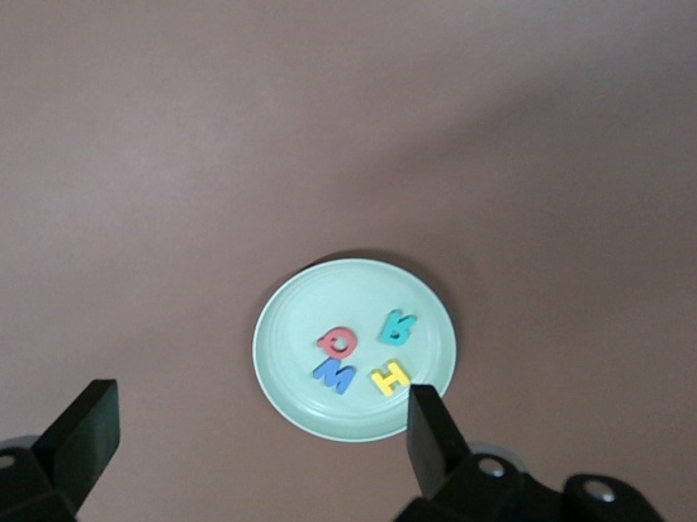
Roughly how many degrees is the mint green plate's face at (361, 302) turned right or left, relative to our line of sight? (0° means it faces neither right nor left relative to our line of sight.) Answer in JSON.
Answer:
{"direction": "right", "degrees": 5}
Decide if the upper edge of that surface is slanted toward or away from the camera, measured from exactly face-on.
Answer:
Toward
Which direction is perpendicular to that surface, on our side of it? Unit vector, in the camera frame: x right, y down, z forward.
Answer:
(0.05, 0.28, -0.96)
